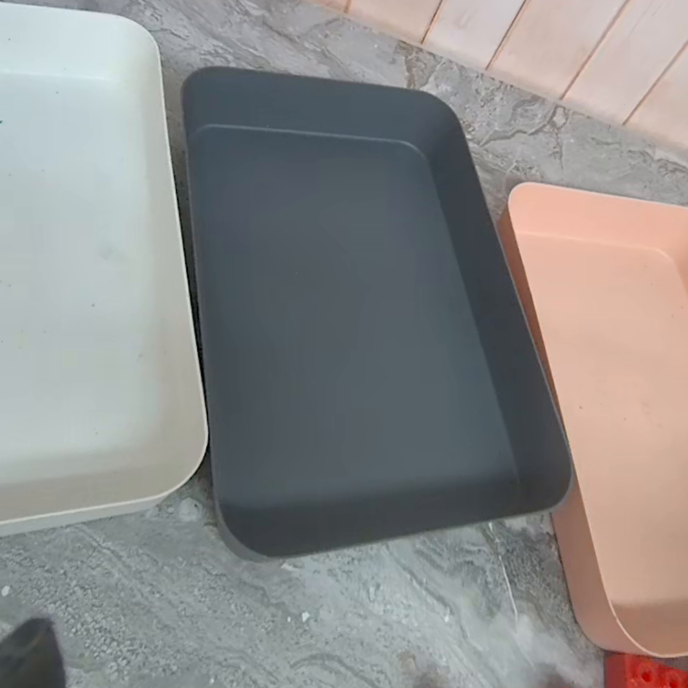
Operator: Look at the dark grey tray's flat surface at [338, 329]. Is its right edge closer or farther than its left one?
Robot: Farther.
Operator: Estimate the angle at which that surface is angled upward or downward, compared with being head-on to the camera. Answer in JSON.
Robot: {"direction": "up", "degrees": 29}
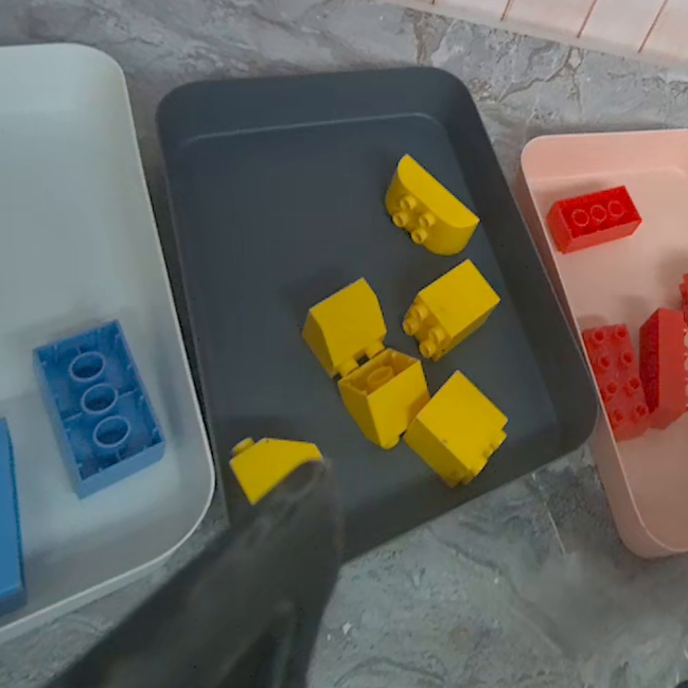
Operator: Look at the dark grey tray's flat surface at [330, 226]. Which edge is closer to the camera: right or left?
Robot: Left.
